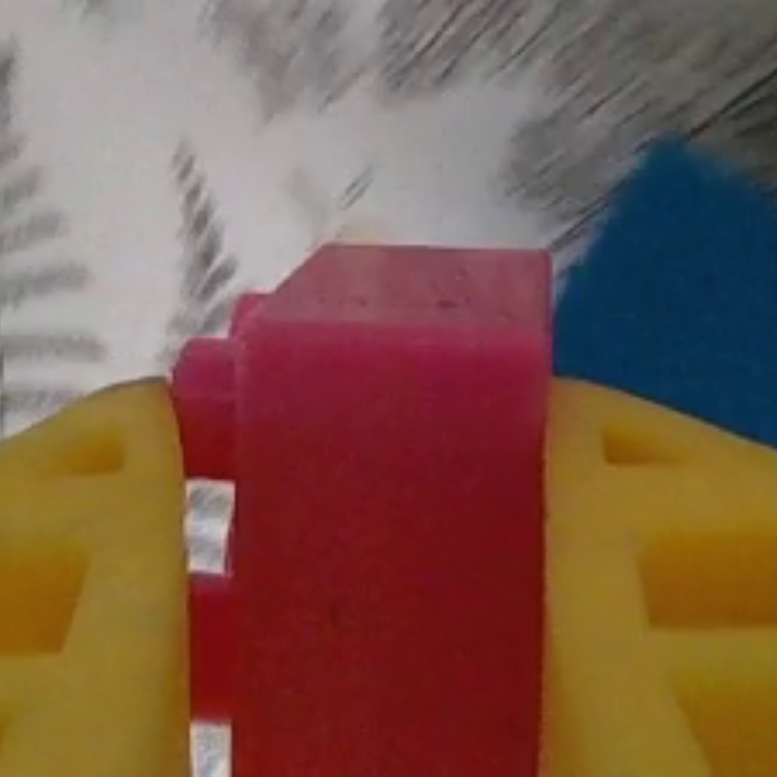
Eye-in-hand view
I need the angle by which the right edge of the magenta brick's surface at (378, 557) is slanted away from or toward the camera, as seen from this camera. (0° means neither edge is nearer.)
toward by 6°

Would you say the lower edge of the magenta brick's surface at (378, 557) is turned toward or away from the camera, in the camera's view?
away

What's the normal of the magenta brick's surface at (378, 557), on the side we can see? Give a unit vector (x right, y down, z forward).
x=-0.08, y=0.30, z=-0.95

